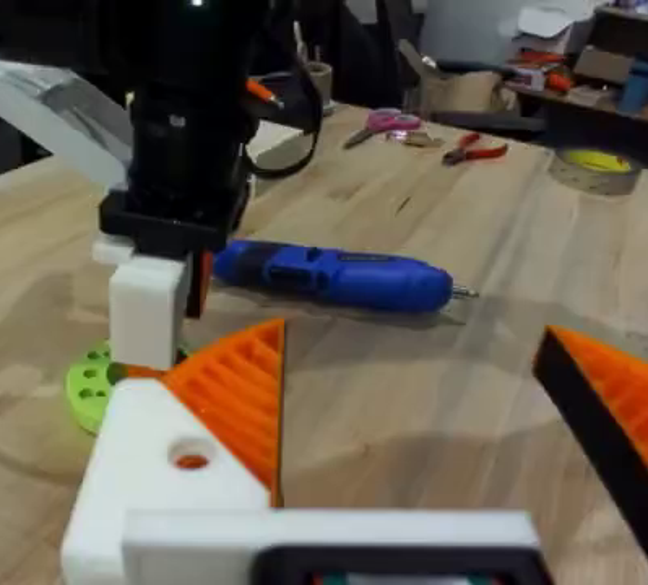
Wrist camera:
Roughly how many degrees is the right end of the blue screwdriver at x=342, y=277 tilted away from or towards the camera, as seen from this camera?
4° towards
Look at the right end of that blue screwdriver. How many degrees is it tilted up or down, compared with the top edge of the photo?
9° down
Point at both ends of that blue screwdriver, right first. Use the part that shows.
x=477, y=299 and x=214, y=257
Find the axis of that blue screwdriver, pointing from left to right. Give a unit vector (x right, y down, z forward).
x=0.98, y=0.16, z=-0.10
